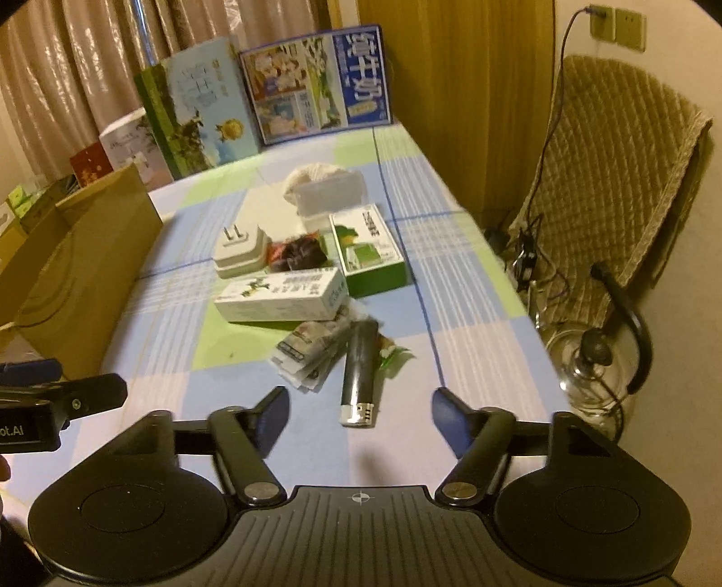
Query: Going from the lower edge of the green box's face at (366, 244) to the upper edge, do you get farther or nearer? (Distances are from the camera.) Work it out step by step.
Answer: Normal (right, down, forward): x=-0.16, y=-0.70, z=-0.69
Result: Farther
